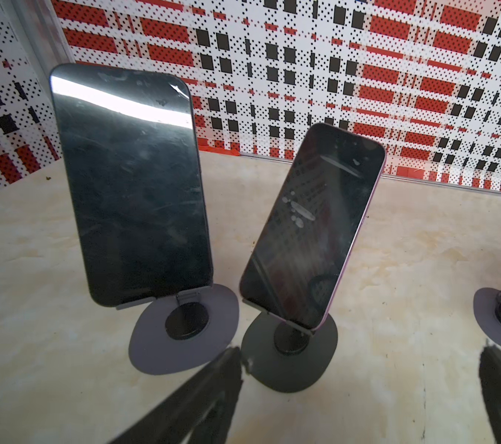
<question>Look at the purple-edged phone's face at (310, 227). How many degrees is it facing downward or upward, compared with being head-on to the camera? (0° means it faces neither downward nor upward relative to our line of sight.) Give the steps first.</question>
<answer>Normal (right, down, forward): (-0.46, -0.19, -0.87)
Result: 10° upward.</answer>
